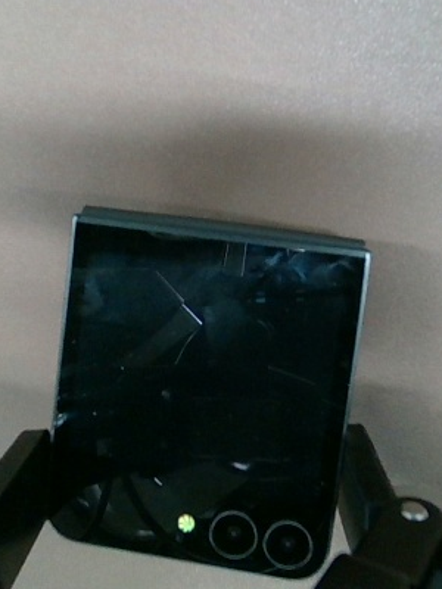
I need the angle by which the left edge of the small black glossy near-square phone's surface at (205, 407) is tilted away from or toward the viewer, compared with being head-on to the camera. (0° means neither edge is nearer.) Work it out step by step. Normal (right, down, forward): x=-0.10, y=0.09, z=-0.99
Result: 7 deg away from the viewer
